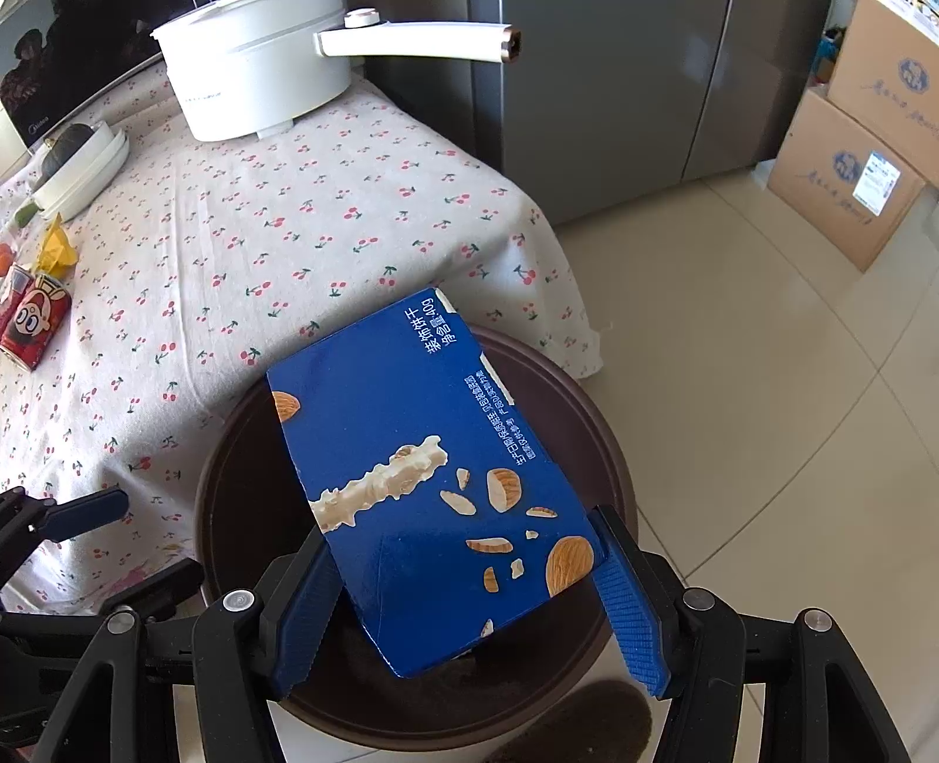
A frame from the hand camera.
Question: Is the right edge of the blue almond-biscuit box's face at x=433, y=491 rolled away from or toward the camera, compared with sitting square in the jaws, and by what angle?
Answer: 0°

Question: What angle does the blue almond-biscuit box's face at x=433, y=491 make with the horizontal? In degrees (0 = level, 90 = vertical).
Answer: 2°

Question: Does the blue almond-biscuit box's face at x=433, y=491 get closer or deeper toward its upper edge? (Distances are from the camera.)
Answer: Deeper

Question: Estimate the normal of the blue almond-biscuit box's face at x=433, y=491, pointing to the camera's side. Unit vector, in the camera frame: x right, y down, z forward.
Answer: x=0.01, y=-0.48, z=-0.88

